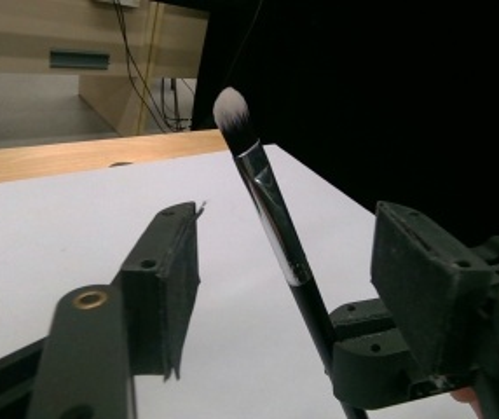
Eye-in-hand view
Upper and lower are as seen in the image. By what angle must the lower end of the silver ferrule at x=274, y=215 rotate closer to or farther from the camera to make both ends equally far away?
turn it closer to the camera by 28°

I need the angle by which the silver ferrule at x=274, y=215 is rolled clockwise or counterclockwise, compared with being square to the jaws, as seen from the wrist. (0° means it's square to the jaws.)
counterclockwise by 22°

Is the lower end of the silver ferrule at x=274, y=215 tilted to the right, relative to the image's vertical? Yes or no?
yes

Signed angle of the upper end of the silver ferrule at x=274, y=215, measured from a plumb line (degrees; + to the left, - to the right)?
39

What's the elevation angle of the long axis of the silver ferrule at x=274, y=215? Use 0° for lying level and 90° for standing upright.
51°

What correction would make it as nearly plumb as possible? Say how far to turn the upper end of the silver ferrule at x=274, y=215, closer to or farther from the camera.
turn it farther from the camera by 4°

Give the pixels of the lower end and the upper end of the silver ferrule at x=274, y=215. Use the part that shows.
x=302, y=284 and x=246, y=147

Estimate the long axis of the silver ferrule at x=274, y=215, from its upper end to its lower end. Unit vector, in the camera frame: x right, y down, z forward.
(0.36, 0.83, 0.42)

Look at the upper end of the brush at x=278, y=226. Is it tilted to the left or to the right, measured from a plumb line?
to the left

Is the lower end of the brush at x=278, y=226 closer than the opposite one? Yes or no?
no

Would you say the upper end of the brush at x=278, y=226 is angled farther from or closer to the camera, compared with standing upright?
closer to the camera

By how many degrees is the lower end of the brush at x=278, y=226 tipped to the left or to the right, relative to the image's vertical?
to the right by 23°

